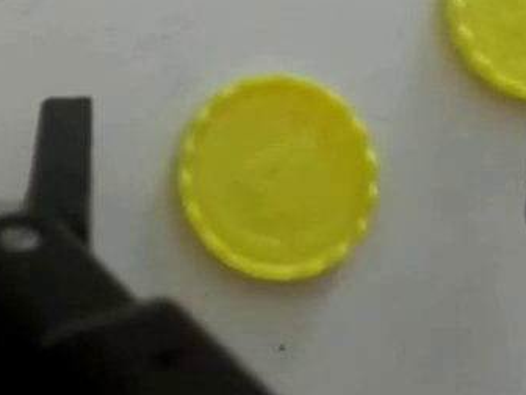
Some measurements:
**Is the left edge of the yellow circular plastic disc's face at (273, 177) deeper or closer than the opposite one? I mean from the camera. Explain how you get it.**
Normal (right, down, forward): (0.25, -0.01, -0.97)
Result: closer

